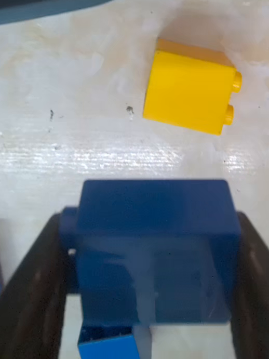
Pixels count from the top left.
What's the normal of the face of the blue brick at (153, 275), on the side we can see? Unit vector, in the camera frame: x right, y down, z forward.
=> [0.00, 0.63, -0.78]
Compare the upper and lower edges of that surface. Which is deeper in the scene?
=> lower
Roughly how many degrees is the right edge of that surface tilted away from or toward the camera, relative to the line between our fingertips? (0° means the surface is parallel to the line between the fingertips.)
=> away by 1 deg
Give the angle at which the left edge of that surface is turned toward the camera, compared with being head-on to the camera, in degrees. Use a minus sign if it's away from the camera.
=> 4
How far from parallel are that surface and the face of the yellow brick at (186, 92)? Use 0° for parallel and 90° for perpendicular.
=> 11 deg
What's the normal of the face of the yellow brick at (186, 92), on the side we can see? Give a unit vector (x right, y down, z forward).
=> [-0.08, 0.49, -0.87]
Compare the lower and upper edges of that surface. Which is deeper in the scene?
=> lower
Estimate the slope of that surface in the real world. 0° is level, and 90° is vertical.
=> 1 deg
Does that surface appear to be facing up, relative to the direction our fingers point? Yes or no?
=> yes
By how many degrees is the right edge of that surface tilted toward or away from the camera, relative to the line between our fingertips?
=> toward by 3 deg
